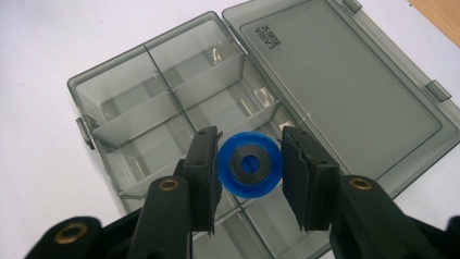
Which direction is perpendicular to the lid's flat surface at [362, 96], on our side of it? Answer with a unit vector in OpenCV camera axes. (0.01, -0.30, -0.95)
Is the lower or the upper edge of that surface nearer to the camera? lower
